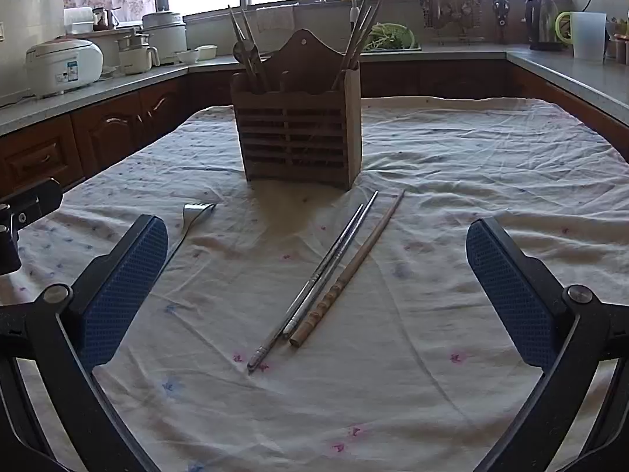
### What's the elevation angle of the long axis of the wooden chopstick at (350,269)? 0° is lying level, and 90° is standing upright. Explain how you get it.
Ends: lower (292,345); upper (404,190)
Axis, upper to lower (right, down, forward): (-0.48, 0.51, -0.71)
Up: (-0.09, -0.82, -0.56)
Result: 1 degree.

